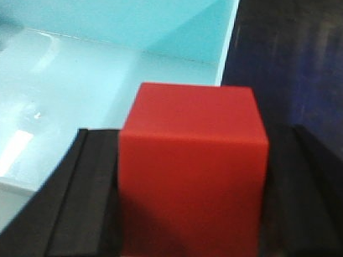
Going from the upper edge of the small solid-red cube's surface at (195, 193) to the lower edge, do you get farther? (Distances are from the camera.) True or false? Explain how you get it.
Normal (right, down, forward): (0.03, 0.56, -0.82)
Result: True
